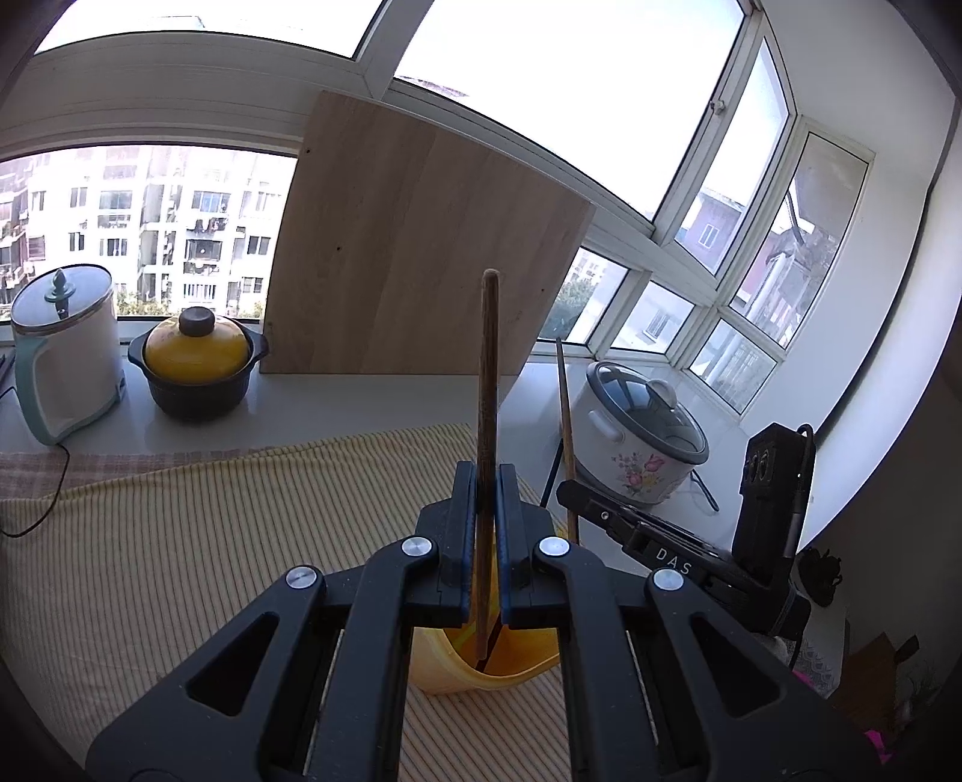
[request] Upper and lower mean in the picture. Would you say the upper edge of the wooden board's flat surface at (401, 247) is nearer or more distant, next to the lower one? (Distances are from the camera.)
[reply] Nearer.
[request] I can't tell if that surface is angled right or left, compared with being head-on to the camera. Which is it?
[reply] Right.
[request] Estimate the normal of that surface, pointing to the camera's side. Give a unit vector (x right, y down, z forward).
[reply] [0.54, 0.58, -0.61]
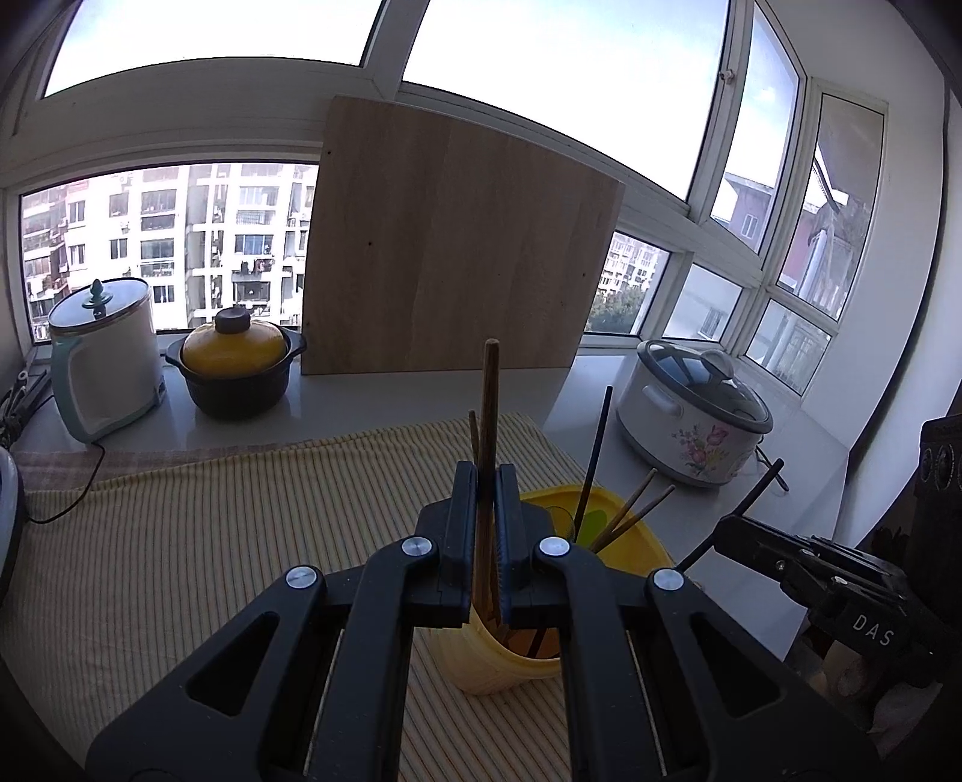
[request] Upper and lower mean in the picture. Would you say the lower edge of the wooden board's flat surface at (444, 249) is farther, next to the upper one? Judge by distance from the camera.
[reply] Yes.
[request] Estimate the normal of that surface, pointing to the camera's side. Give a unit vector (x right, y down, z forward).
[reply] [0.47, 0.50, -0.73]
